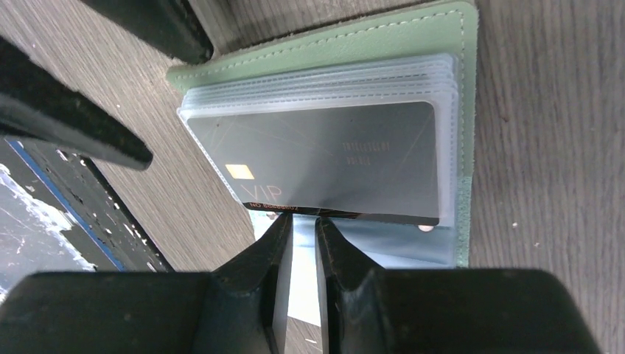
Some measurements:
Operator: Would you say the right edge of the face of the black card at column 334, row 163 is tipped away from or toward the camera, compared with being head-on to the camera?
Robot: toward
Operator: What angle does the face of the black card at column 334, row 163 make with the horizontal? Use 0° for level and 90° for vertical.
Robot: 12 deg
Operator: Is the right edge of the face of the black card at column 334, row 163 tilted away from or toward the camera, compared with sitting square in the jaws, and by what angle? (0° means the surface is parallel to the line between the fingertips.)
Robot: 20 deg toward
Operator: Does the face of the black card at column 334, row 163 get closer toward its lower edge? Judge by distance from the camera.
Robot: no
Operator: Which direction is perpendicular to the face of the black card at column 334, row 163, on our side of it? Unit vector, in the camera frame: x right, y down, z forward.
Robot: x=-0.33, y=0.70, z=-0.63
